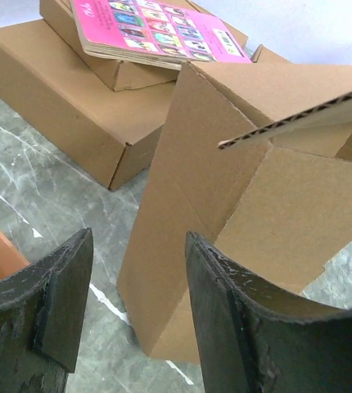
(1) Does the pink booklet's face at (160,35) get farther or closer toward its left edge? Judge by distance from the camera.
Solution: closer
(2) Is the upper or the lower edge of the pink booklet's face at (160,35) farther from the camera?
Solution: upper
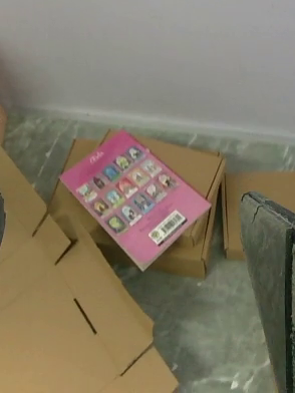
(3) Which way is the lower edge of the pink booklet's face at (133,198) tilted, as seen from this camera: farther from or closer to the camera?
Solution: closer
